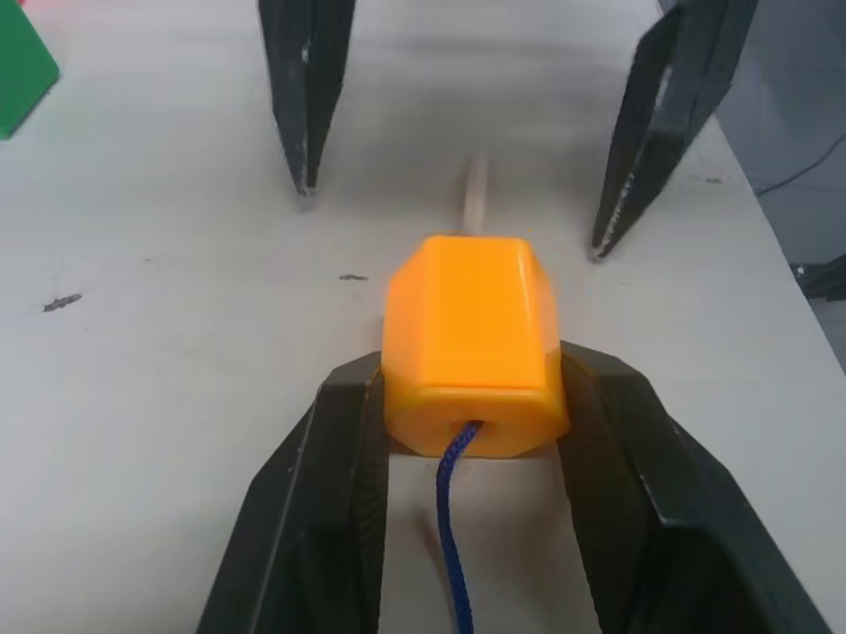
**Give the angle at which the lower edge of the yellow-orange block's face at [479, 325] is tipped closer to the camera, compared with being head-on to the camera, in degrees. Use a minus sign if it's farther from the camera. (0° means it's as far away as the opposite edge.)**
32

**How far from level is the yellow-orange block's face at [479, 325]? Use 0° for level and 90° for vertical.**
2°

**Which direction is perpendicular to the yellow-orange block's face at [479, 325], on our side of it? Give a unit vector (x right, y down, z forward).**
x=-0.01, y=-0.55, z=-0.84

